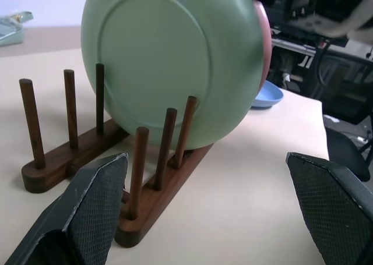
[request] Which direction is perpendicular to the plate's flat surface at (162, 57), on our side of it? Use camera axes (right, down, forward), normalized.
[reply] [-0.40, 0.42, -0.82]
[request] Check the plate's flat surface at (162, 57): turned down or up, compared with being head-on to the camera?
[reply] Down.
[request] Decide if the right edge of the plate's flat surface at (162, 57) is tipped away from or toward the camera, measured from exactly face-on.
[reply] Toward the camera.
